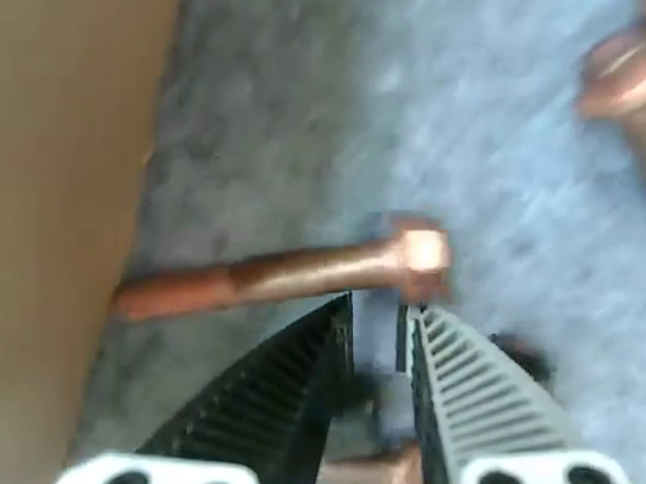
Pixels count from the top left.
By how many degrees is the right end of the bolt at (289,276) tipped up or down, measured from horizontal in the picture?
Up by 8°

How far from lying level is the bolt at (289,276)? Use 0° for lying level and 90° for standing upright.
2°

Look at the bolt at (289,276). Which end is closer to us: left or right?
Right

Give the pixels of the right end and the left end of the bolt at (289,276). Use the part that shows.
(450,254) and (110,302)

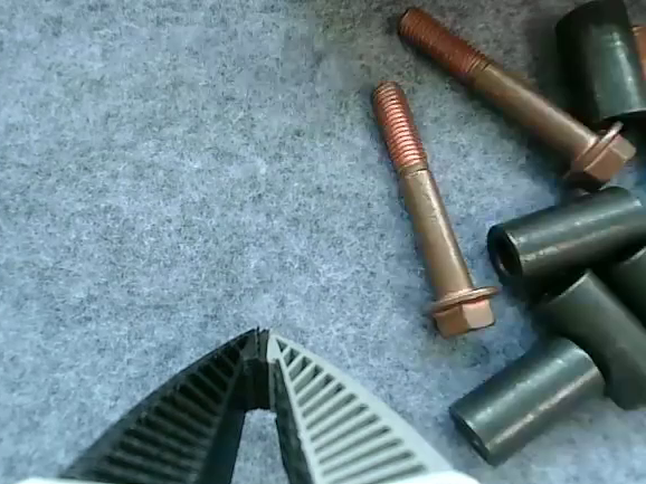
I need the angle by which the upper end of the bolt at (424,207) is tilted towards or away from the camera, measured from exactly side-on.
Away by 17°

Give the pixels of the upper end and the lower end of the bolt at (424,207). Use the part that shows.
(381,82) and (468,331)

